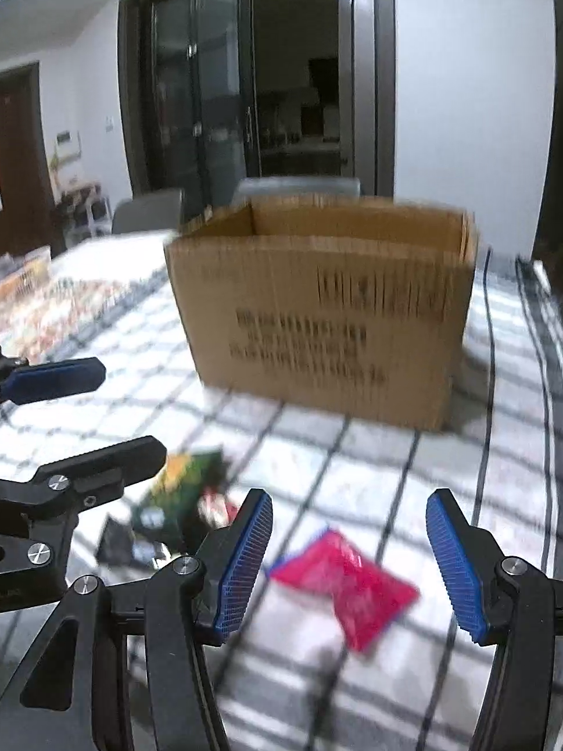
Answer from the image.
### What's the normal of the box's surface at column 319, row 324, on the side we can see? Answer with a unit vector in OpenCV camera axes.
x=-0.42, y=0.63, z=-0.65

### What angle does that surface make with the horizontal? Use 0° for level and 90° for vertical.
89 deg

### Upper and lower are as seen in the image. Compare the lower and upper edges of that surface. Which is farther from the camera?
the lower edge

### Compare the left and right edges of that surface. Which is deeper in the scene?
the left edge

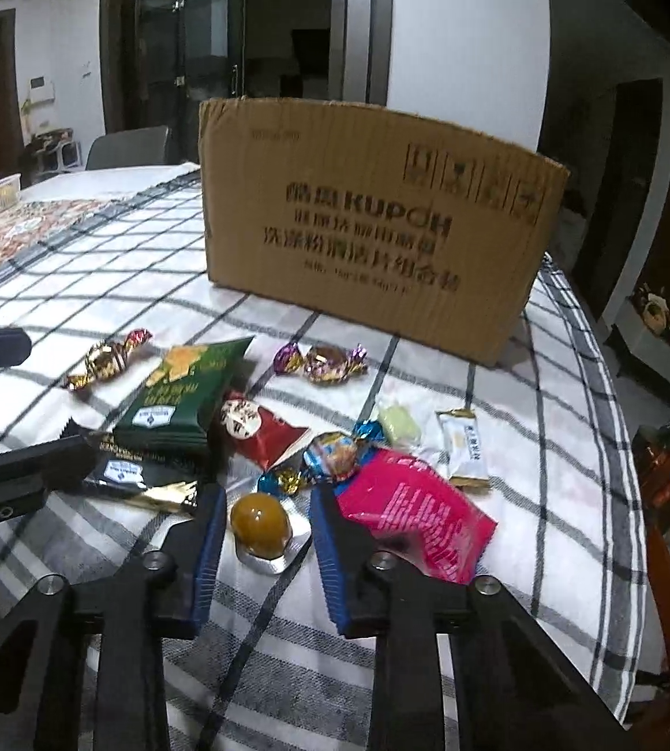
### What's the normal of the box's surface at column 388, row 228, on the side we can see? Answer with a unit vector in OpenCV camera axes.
x=-0.30, y=0.64, z=-0.71

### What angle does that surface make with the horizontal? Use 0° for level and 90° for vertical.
89 deg

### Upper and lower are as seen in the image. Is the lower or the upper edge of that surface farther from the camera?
the lower edge

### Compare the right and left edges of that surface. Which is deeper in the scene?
the left edge

